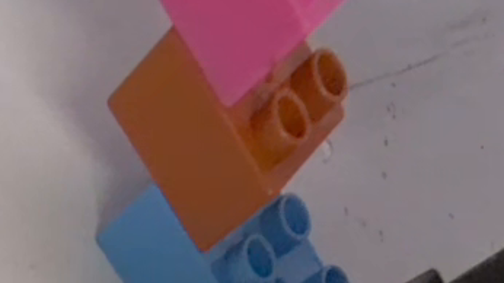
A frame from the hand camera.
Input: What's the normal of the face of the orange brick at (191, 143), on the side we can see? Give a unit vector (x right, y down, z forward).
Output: x=-0.40, y=0.19, z=-0.90
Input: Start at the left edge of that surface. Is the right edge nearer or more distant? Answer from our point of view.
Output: Nearer
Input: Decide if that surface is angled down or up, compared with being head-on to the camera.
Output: Down
